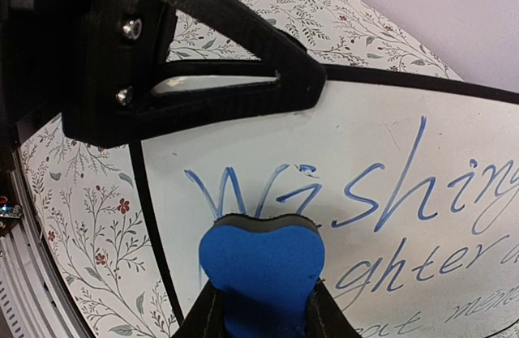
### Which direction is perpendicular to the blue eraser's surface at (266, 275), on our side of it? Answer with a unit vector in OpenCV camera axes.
[-0.06, 0.11, -0.99]

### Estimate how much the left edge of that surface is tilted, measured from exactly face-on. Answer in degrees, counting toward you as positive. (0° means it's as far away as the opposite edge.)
-3

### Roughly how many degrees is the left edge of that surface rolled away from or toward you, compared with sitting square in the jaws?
3 deg away

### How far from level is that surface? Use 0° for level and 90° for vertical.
27 deg

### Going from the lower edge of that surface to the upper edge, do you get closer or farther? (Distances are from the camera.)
closer

